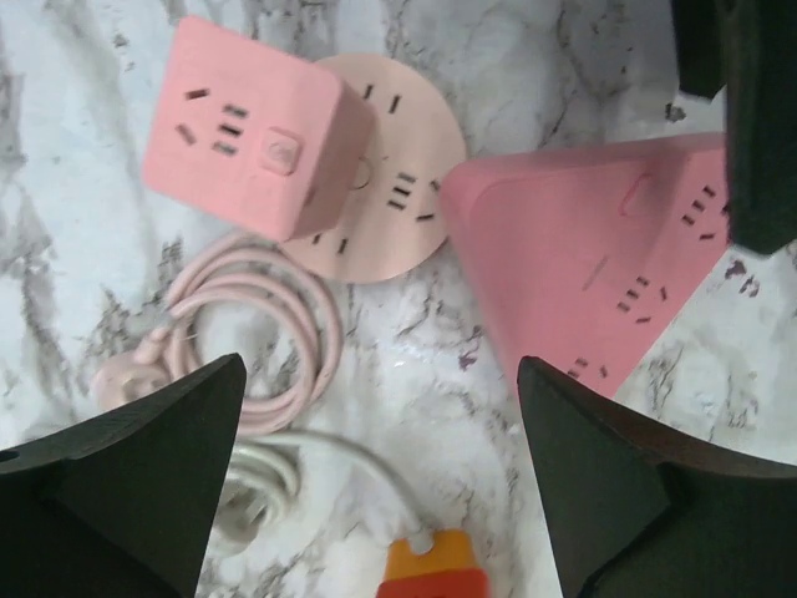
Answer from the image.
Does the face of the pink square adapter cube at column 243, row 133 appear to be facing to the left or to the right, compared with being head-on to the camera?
left
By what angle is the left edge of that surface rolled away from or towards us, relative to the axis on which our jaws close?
7° away
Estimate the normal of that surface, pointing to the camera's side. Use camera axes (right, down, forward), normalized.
x=-0.13, y=0.19, z=-0.97
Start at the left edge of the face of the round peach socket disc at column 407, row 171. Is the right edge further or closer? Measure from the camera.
closer
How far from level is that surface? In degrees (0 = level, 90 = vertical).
2°
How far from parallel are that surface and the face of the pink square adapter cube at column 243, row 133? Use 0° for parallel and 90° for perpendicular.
3°
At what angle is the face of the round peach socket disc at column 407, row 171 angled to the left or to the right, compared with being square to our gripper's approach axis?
14° left
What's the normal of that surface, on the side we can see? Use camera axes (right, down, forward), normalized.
x=-0.19, y=0.18, z=-0.96
